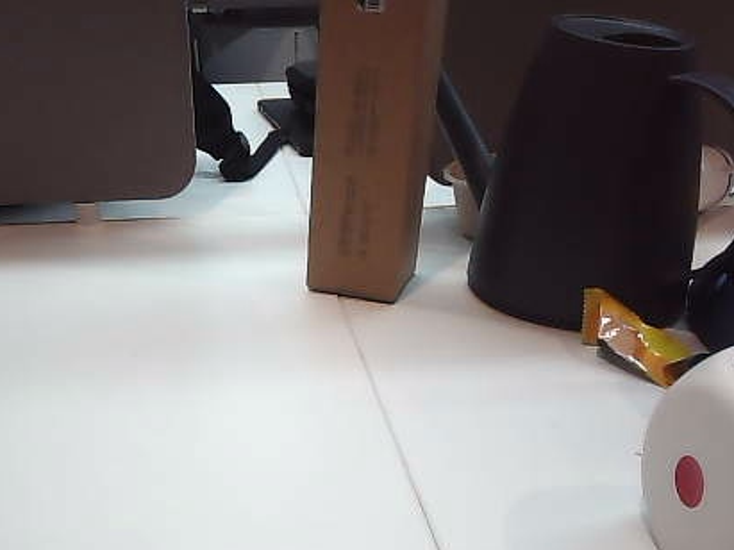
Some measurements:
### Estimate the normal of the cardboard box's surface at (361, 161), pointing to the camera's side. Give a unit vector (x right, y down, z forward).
(-0.27, 0.34, -0.90)

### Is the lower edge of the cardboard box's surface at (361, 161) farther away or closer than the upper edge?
Farther away.

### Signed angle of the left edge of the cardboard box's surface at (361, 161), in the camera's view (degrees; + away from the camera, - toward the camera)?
16

